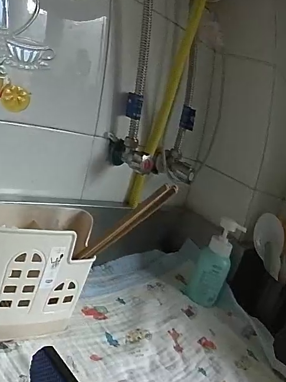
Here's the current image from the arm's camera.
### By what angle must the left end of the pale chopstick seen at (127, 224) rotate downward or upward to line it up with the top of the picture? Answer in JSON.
{"turn": "up", "degrees": 38}

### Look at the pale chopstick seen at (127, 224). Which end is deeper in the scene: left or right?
left

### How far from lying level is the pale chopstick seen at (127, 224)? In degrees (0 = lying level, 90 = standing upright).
57°

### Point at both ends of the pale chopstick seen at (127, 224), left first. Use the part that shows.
(77, 261) and (176, 184)

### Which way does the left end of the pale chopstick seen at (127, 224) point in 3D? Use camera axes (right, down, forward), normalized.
[-0.77, 0.60, 0.22]

